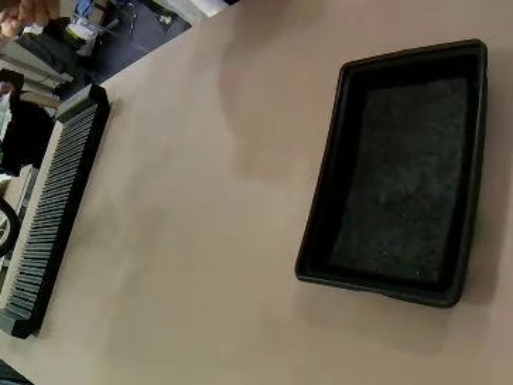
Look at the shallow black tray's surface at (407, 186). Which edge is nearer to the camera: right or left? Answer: the right edge
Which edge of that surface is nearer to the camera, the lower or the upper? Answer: the lower edge
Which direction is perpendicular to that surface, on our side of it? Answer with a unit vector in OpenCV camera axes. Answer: x=-0.70, y=-0.40, z=-0.59
